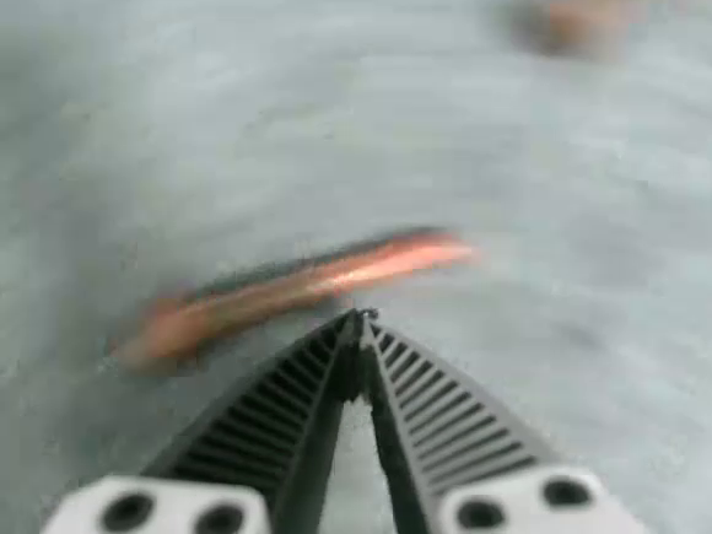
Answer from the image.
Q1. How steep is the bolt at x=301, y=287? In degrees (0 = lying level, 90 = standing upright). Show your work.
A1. Ends: right x=467, y=235; left x=113, y=346
Axis, left to right (right, down, forward): x=0.95, y=-0.30, z=-0.14
Up: x=-0.14, y=-0.02, z=-0.99
Result: 0°

